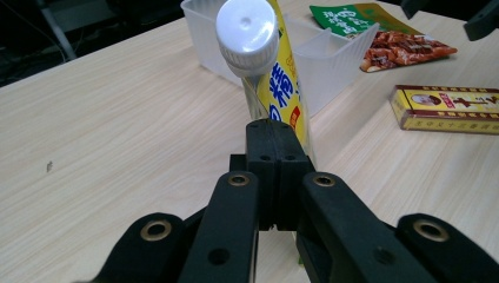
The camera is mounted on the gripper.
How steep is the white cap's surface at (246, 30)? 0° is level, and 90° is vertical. 39°
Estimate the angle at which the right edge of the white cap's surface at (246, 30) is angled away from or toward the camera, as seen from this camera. 3° toward
